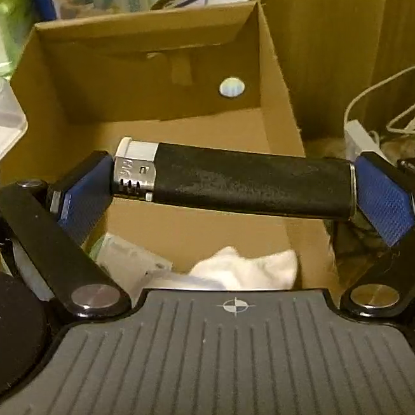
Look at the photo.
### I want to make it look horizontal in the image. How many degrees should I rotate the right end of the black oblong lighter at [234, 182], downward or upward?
Turn it up by 7°.

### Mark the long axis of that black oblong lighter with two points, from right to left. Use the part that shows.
[356, 193] and [113, 164]

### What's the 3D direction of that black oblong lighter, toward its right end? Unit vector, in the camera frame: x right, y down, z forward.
(0.99, 0.13, -0.04)

